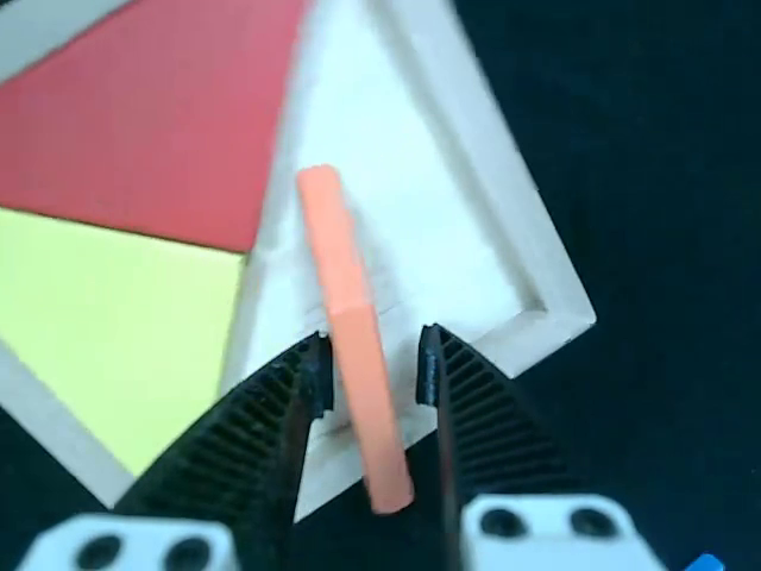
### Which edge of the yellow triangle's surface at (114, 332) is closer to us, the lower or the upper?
The upper edge

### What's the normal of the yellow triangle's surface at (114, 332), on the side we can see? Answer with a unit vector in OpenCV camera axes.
(0.24, 0.26, -0.94)

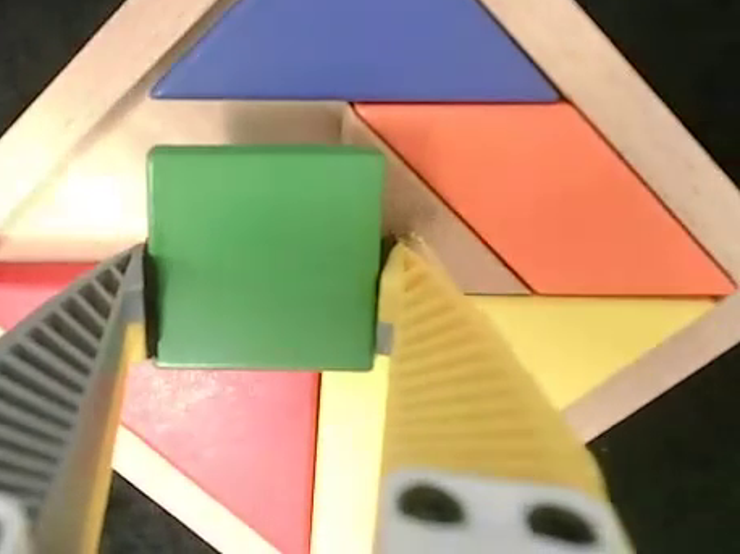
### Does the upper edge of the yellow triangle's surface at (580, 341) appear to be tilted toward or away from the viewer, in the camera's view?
Toward the viewer

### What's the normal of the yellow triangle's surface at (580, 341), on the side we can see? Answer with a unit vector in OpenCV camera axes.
(0.17, 0.50, -0.85)

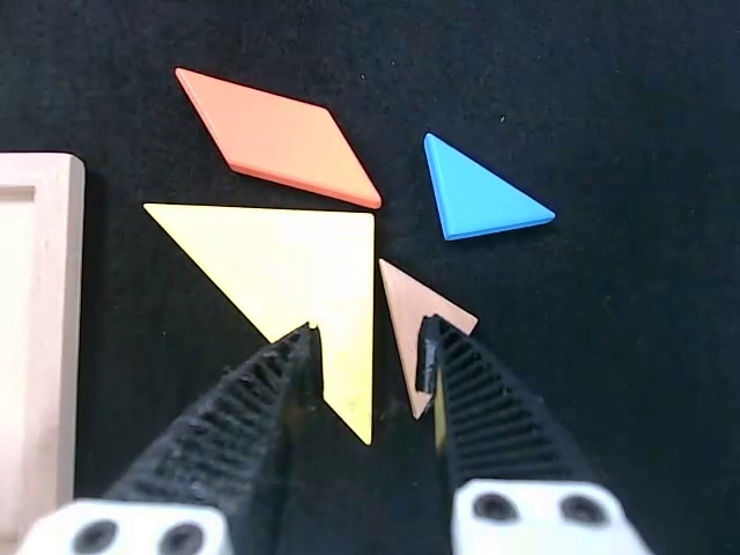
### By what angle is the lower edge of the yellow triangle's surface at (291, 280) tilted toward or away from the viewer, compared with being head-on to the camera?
Toward the viewer by 4°

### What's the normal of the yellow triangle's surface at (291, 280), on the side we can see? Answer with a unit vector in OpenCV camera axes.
(0.01, -0.08, -1.00)

